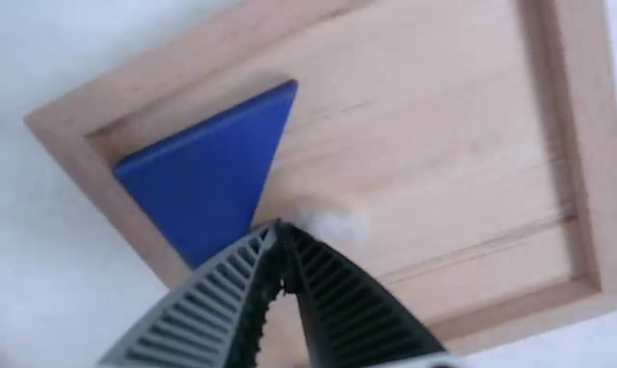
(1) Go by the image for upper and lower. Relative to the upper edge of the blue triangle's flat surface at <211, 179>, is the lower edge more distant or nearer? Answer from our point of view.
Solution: More distant.
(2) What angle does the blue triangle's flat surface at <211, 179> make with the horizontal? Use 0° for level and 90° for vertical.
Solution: 4°.
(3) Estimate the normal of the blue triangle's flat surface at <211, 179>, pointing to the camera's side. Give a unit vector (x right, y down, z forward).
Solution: [0.06, 0.54, -0.84]
